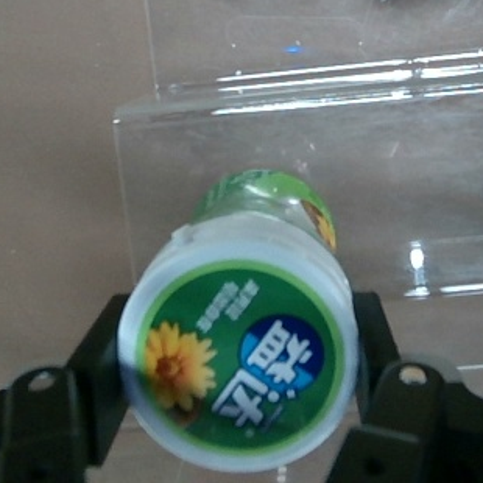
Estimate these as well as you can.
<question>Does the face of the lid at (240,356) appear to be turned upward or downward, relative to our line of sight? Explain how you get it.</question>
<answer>Normal (right, down, forward): (-0.10, 0.26, -0.96)
Result: Down.</answer>
